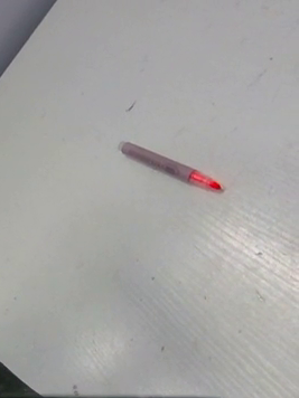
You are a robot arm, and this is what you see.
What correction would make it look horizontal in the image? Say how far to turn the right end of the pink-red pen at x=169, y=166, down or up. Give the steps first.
Ends: right x=222, y=189; left x=120, y=146
Result: Turn it up by 23 degrees

